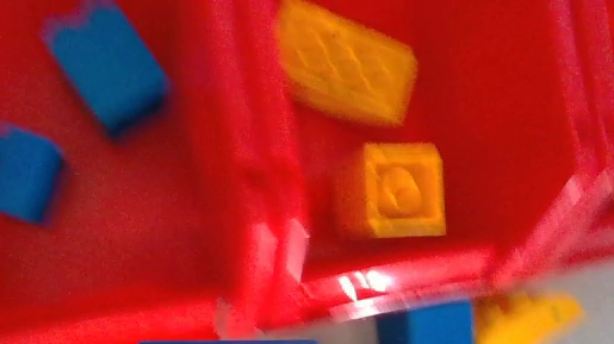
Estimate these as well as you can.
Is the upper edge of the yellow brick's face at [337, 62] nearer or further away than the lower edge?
further away
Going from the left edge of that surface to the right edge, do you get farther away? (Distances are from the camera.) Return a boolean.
true
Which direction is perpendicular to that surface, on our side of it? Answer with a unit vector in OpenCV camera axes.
[0.38, -0.17, -0.91]
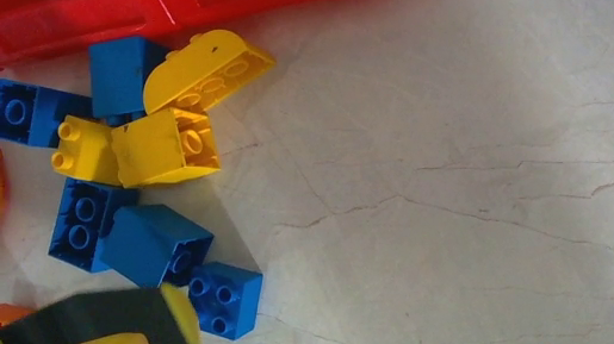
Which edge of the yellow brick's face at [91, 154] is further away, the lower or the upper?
the lower edge
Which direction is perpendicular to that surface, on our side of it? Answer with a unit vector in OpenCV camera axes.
[0.30, 0.19, -0.94]
